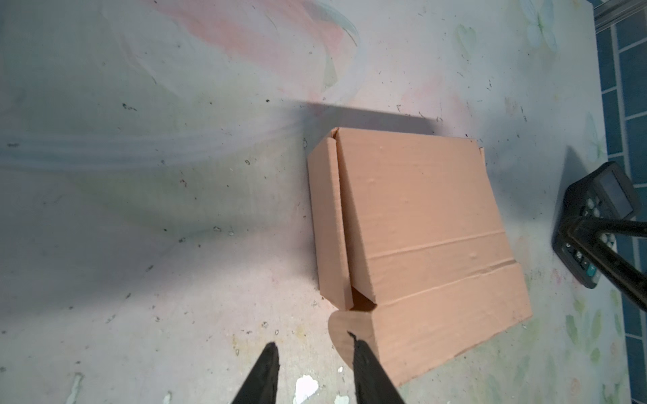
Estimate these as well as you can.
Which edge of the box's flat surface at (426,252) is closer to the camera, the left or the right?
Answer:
left
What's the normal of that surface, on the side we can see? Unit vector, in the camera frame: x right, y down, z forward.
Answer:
(0.41, -0.31, -0.86)
